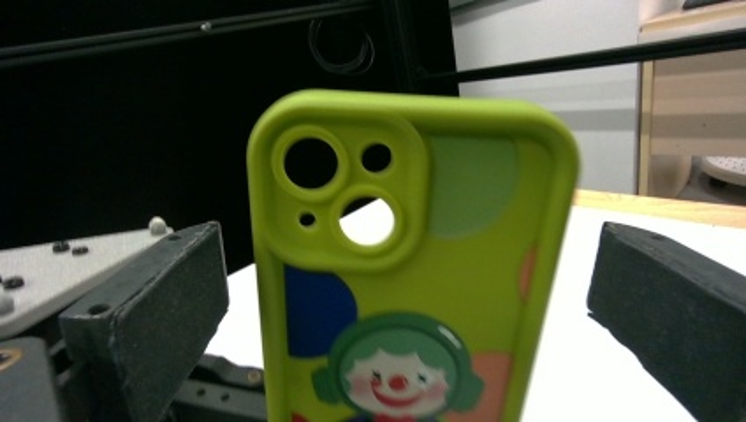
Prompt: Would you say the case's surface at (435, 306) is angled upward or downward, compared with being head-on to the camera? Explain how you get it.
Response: Normal (right, down, forward): (-0.05, 0.36, -0.93)
Result: downward

